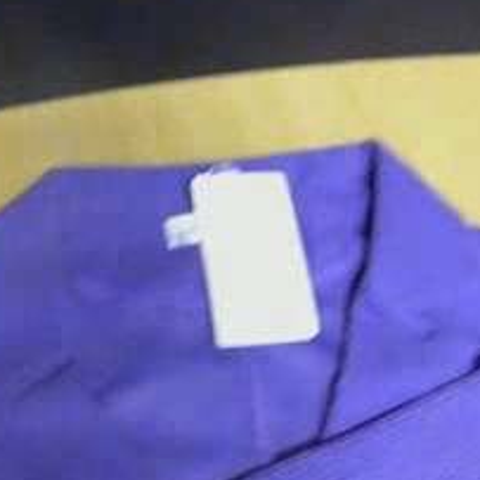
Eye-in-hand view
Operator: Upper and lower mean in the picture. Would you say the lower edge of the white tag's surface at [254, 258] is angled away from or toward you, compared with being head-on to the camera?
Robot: Toward
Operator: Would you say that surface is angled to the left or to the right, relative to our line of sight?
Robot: Right
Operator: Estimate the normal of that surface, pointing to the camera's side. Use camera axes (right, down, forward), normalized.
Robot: (0.13, -0.45, -0.88)
